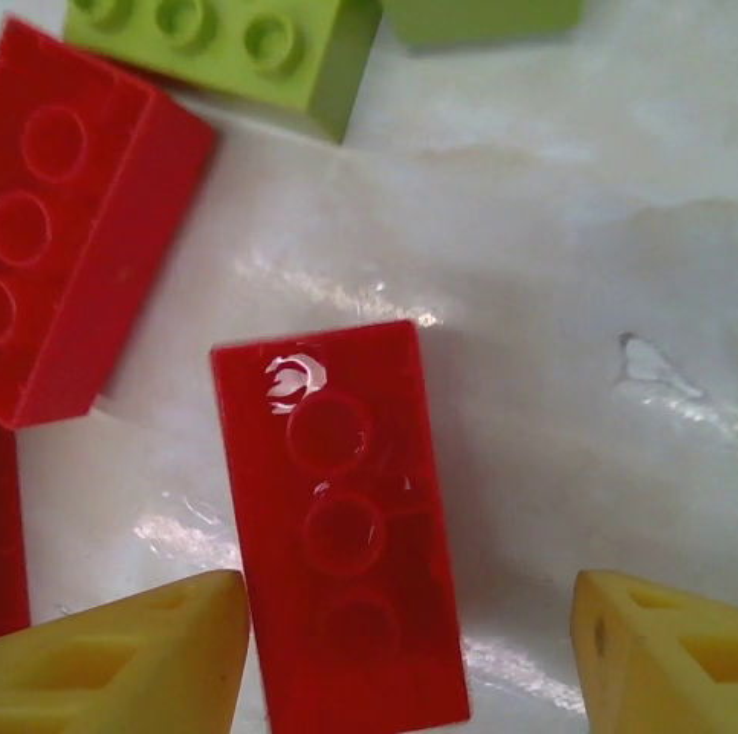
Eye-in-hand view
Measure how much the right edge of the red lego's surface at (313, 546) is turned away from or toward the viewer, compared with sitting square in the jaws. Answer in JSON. {"direction": "away", "degrees": 3}
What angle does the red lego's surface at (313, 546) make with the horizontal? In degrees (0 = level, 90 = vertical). 15°.
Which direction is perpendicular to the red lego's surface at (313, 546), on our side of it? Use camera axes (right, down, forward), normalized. [-0.01, -0.05, -1.00]
